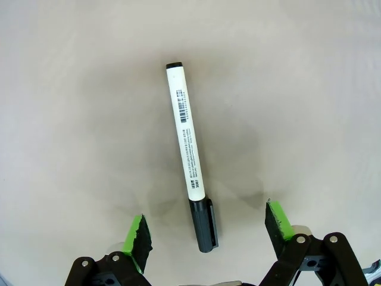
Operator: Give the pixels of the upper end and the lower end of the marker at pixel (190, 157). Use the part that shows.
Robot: (172, 63) and (208, 251)
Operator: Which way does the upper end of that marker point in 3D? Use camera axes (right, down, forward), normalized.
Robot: x=-0.18, y=-0.95, z=-0.25
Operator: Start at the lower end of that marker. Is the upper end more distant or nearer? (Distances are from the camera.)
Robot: nearer
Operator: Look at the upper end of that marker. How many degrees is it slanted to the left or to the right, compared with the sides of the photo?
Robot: 11 degrees to the left
